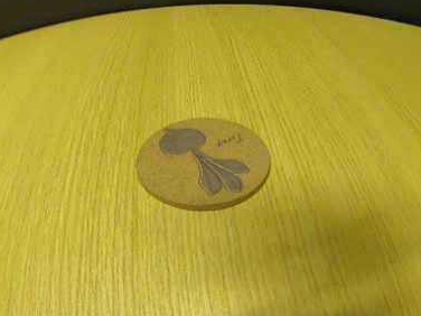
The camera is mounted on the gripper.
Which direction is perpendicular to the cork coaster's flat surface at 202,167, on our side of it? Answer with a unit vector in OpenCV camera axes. (-0.03, -0.70, -0.71)
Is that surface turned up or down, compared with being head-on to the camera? up
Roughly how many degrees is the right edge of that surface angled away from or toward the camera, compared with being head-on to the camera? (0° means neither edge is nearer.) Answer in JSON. {"direction": "toward", "degrees": 4}
